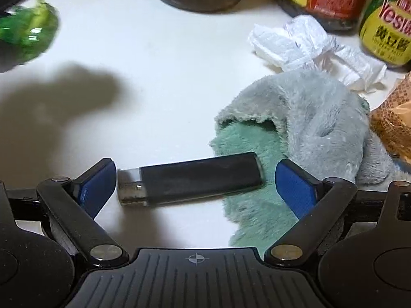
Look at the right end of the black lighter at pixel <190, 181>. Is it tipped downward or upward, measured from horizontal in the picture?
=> Upward
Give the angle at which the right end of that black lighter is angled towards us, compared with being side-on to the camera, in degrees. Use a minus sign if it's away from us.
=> -4
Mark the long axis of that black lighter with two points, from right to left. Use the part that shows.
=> <262, 169> and <117, 190>
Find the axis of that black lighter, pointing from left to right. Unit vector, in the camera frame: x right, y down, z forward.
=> (0.98, -0.15, 0.12)
